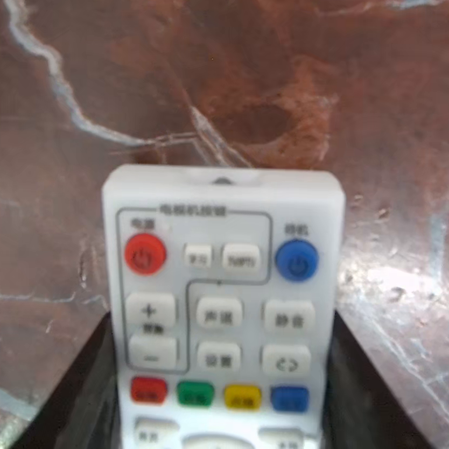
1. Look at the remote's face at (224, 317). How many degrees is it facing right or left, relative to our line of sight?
3 degrees left
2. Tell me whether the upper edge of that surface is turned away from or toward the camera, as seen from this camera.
toward
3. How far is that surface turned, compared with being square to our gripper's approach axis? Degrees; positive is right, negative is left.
-3
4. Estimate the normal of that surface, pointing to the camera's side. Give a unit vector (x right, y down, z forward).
(-0.04, 0.47, -0.88)
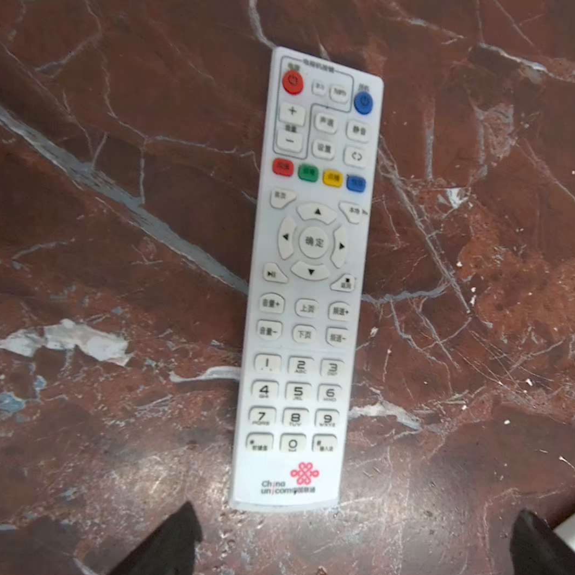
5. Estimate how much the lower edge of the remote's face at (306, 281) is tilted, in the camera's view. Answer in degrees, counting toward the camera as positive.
2
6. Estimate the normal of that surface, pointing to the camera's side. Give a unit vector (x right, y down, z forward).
(0.11, -0.03, -0.99)
